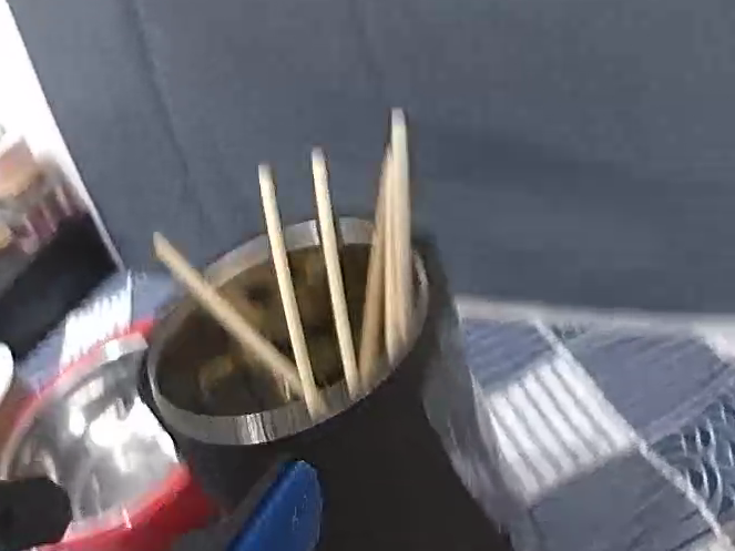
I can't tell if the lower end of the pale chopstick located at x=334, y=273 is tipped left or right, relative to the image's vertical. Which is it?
Right.
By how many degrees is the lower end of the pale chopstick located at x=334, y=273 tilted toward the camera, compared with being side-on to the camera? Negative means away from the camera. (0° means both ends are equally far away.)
3
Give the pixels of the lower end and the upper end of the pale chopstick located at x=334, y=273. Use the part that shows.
x=356, y=397 and x=317, y=148
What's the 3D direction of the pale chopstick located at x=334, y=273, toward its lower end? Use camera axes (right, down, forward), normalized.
x=0.16, y=0.99, z=-0.04
